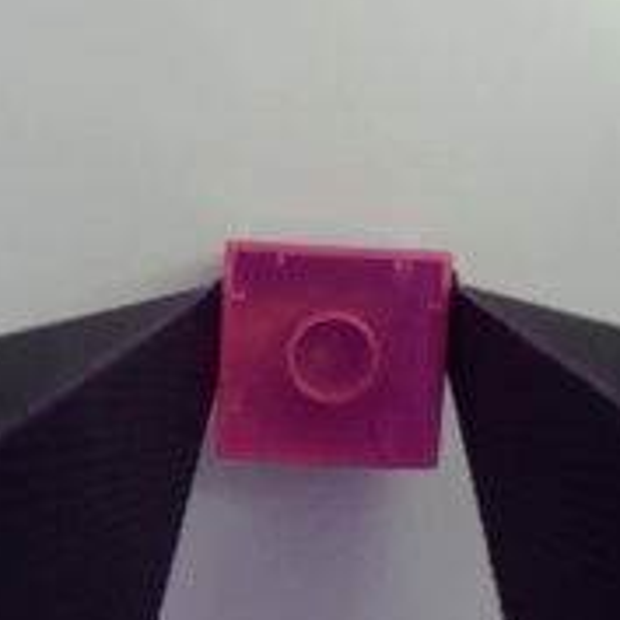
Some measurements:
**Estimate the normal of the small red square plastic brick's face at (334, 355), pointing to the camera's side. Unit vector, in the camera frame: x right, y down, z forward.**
x=-0.03, y=0.20, z=-0.98

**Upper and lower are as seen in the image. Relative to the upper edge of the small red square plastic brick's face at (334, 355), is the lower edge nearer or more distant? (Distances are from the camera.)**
More distant

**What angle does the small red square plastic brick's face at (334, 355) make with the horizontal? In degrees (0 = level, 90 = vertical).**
5°

